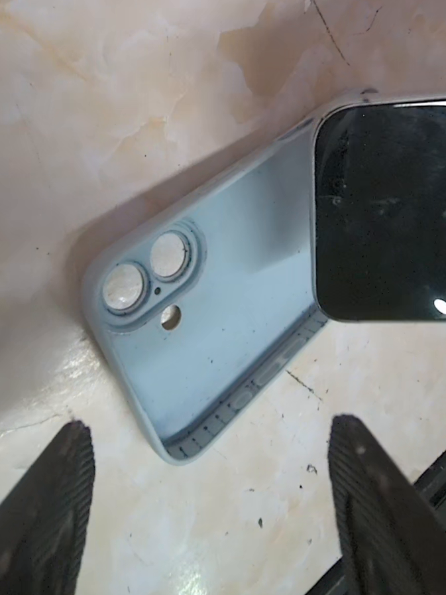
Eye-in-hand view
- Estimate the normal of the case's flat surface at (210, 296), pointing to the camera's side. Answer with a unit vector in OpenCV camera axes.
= x=0.59, y=0.23, z=-0.77
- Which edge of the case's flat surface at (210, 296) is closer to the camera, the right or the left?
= Left
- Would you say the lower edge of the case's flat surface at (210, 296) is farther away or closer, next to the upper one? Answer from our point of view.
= Farther away
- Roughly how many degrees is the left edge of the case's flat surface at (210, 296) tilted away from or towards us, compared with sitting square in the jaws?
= Towards by 34°
